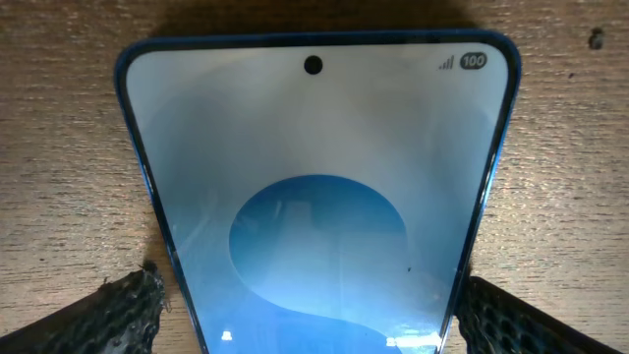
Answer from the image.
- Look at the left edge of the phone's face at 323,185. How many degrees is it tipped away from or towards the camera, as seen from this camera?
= 2 degrees towards
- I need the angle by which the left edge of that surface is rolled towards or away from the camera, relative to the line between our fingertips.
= 1 degree towards
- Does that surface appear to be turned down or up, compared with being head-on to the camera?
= down
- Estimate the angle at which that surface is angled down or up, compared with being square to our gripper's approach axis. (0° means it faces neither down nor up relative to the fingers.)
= 2 degrees down
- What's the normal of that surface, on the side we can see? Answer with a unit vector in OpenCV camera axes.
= [0.01, 0.46, -0.89]
